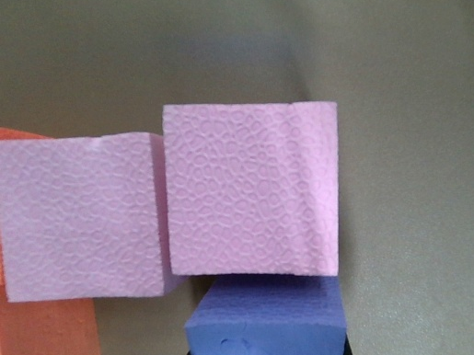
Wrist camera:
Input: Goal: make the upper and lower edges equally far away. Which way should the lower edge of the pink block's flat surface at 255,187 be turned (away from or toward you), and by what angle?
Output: 0°.
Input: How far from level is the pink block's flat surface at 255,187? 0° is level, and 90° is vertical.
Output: 1°.
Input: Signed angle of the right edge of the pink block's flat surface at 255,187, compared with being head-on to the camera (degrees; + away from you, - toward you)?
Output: -9
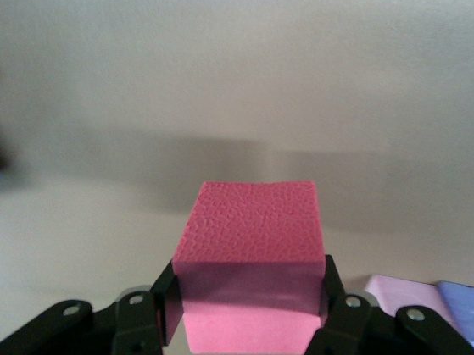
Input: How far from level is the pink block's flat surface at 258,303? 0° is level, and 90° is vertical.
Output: 2°.
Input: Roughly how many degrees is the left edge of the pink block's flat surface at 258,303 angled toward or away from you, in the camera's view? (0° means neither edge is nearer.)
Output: 6° away.
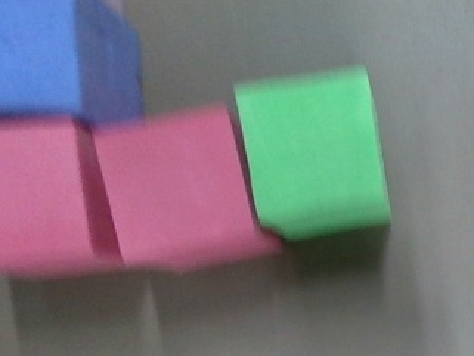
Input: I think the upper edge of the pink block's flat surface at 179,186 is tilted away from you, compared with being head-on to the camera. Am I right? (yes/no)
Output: Yes.
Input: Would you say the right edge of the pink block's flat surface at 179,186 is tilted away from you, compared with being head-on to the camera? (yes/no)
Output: No.
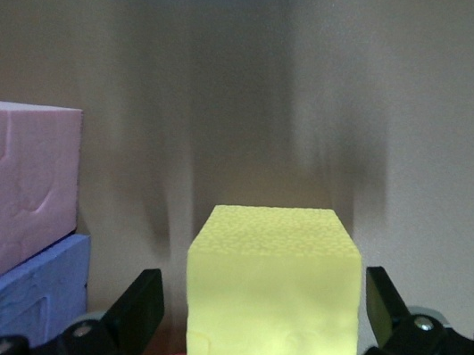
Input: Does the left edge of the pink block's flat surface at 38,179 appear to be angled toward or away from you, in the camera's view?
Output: Toward.
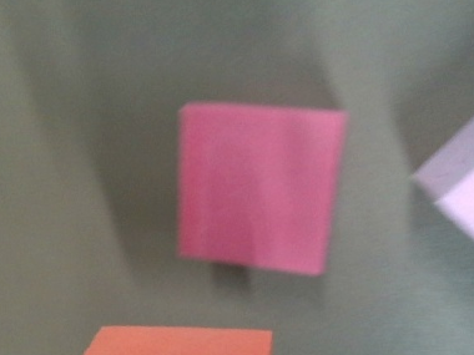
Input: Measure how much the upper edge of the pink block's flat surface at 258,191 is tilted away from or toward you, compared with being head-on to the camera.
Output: 10° toward.
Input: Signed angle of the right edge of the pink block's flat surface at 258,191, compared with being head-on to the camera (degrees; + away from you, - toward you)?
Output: -9
